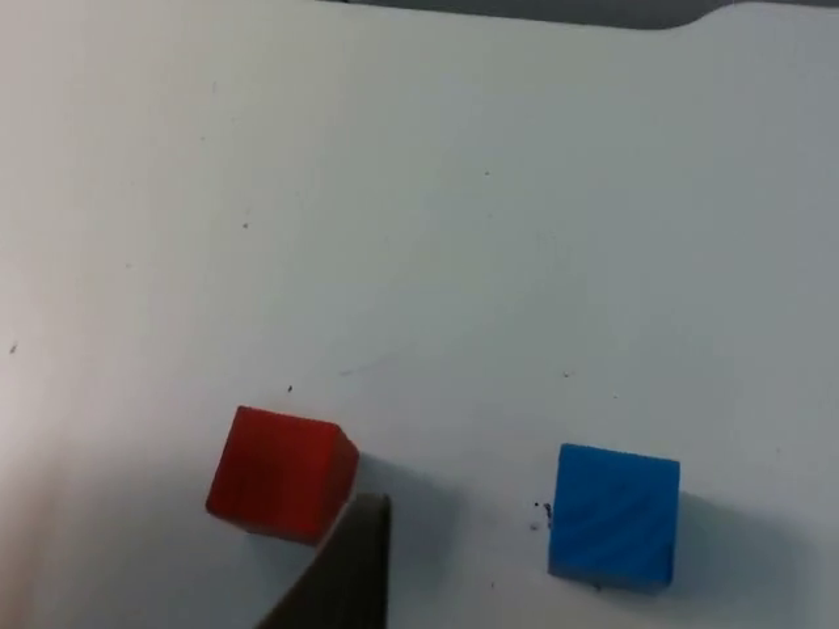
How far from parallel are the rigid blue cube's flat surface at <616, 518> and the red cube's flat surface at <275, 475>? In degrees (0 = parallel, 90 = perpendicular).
1°
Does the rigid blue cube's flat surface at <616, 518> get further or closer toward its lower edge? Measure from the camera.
Closer
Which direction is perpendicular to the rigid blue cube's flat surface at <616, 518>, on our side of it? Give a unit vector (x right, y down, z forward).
(-0.15, -0.43, -0.89)
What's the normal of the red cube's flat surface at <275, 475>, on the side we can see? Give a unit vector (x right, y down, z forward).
(-0.12, -0.43, -0.89)
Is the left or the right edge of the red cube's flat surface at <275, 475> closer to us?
The right edge
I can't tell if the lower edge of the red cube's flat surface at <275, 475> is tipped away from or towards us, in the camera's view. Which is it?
Towards us
